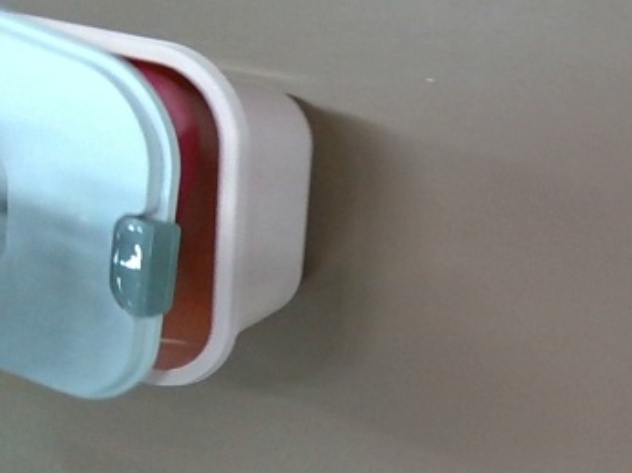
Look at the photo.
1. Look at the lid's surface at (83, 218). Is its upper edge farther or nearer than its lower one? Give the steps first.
Normal (right, down, forward): (-0.50, 0.13, -0.86)
Result: nearer
